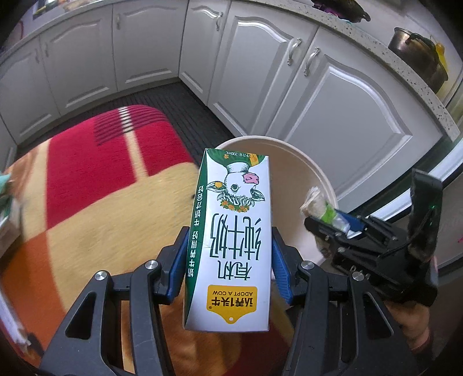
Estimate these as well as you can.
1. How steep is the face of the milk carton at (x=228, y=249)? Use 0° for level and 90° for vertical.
7°.
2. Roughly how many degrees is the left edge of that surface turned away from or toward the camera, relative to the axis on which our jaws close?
6° toward.
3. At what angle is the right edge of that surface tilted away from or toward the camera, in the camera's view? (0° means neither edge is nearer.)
7° away.
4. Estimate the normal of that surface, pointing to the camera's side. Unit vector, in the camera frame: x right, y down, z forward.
(0.13, -0.46, -0.88)
